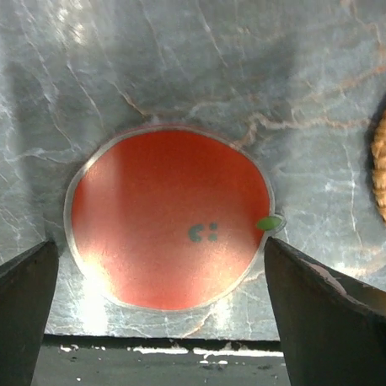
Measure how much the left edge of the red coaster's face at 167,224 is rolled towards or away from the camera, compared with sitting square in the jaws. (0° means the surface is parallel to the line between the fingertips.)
0 degrees.
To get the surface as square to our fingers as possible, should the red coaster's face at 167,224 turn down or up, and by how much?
Turn it down by 21 degrees.
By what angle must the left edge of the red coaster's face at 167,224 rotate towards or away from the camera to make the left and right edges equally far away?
Turn it away from the camera by 1 degree.
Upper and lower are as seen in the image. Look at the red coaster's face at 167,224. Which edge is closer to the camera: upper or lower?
The upper edge.
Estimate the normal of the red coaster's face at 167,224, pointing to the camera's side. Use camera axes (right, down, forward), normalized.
x=0.08, y=0.47, z=-0.88
